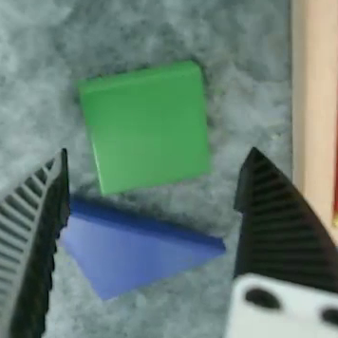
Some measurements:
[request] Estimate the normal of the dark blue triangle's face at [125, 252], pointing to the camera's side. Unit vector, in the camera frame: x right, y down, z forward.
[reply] x=0.15, y=0.51, z=-0.85
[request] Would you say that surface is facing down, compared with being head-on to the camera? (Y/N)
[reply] Y
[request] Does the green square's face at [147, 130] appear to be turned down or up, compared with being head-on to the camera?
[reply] Down
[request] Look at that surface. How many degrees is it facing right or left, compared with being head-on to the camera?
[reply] Right by 8 deg
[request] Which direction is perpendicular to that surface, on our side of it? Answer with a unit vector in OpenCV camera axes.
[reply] x=0.16, y=0.49, z=-0.86
